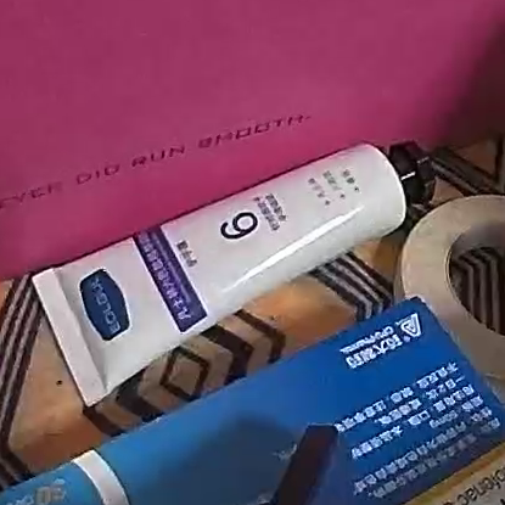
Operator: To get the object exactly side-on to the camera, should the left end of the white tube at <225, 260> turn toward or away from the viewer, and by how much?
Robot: turn it 8° away from the viewer
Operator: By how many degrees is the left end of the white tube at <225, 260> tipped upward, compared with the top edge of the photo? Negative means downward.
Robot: -28
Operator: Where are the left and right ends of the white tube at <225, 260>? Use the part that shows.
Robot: <56, 351> and <398, 173>
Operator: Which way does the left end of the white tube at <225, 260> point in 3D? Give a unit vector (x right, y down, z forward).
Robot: [-0.88, 0.45, -0.16]
